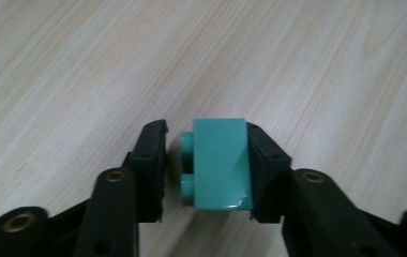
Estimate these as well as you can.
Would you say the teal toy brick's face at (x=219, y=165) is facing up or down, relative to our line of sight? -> Up.
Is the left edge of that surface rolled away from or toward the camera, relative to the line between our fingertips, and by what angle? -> 0 degrees.
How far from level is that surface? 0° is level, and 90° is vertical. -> 5 degrees.
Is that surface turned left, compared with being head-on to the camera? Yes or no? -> No.
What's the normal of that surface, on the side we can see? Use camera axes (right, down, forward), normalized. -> x=0.09, y=-0.37, z=-0.93
